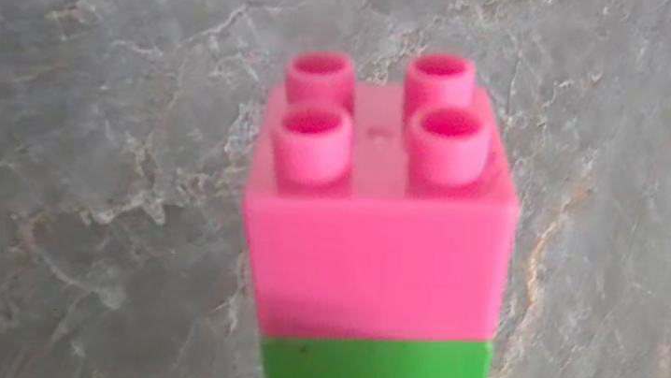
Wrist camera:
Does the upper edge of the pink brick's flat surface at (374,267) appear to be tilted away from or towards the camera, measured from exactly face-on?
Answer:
towards the camera
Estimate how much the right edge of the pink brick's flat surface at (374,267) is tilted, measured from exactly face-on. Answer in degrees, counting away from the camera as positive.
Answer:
-1
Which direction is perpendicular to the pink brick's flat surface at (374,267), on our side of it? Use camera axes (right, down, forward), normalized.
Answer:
[-0.07, 0.50, -0.86]
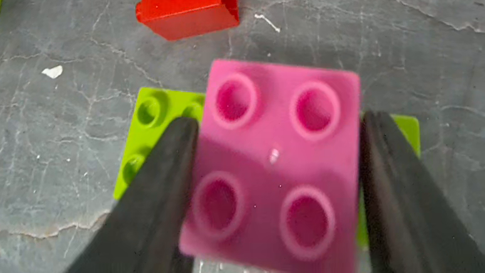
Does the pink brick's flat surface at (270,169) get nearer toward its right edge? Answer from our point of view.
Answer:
yes
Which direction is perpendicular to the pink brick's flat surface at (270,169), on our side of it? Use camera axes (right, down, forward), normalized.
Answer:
[-0.27, 0.01, -0.96]
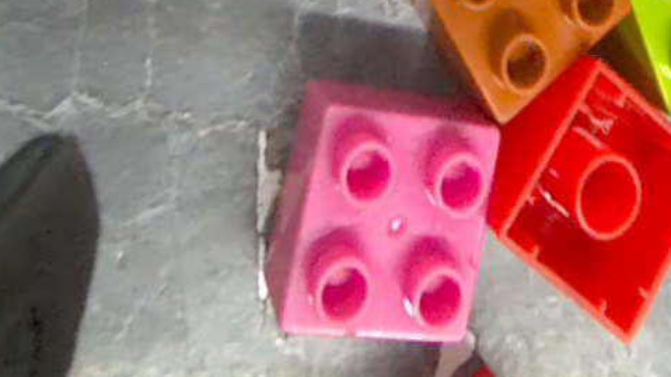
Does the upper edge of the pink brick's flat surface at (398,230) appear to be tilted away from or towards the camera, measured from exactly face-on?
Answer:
towards the camera
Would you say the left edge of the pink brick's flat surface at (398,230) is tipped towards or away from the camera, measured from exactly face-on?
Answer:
towards the camera
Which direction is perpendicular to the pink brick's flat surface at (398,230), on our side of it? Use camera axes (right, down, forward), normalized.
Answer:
[0.22, 0.24, -0.94]
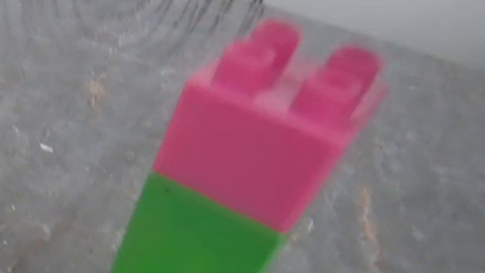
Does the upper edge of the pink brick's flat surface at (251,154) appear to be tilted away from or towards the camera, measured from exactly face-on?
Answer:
towards the camera
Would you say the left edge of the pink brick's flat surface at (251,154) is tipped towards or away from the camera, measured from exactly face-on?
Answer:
away from the camera
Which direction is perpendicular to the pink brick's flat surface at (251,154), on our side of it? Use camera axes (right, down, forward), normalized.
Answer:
[-0.28, 0.25, -0.93]
